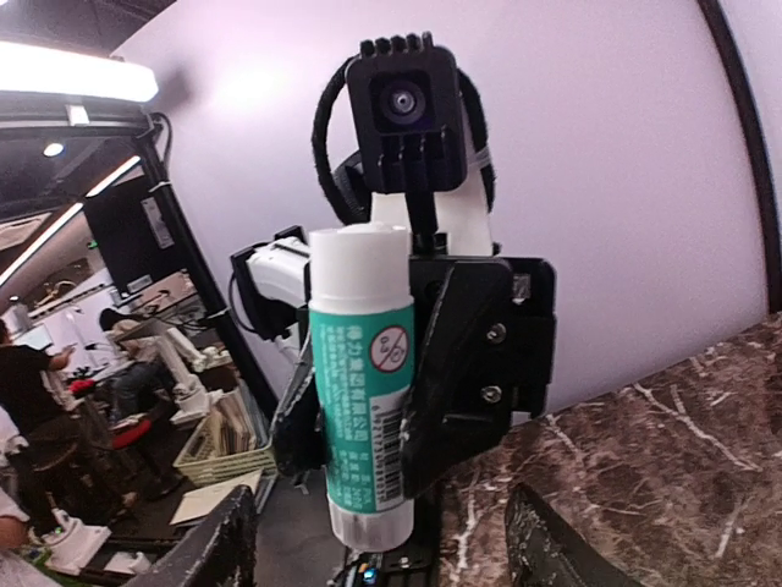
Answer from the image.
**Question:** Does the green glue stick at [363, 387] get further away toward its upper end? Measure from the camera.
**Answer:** No

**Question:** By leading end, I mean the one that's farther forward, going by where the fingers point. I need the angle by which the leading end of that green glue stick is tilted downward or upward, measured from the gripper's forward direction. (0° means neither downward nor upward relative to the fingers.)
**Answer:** Upward by 75°

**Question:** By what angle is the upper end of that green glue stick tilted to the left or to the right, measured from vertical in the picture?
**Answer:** To the left by 2°

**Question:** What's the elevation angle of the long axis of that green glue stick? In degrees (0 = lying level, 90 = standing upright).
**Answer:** 68°

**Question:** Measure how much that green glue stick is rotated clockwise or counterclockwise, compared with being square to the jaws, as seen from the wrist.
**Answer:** Counterclockwise by 1°

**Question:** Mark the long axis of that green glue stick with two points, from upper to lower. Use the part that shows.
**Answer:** [358, 223] and [370, 551]

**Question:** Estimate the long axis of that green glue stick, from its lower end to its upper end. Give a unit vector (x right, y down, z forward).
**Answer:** (-0.02, -0.98, -0.18)

